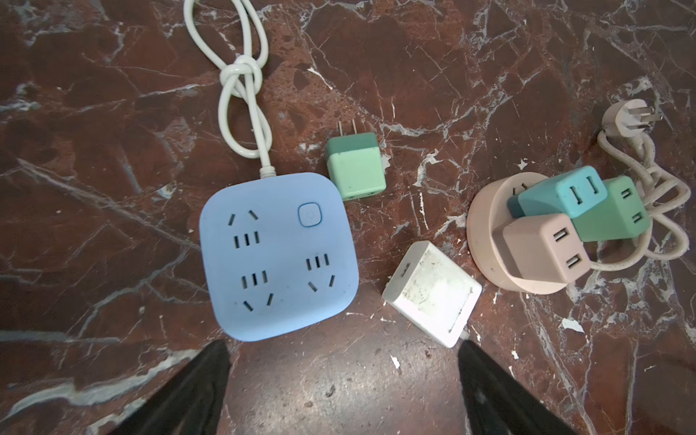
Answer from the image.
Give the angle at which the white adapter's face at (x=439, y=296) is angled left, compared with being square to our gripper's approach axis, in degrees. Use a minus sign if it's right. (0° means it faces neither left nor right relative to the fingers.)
-14
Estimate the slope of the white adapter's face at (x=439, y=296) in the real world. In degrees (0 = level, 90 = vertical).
0°
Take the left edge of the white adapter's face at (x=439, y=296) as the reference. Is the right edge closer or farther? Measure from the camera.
farther
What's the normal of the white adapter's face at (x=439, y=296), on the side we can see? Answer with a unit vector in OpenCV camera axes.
(0.21, -0.14, -0.97)
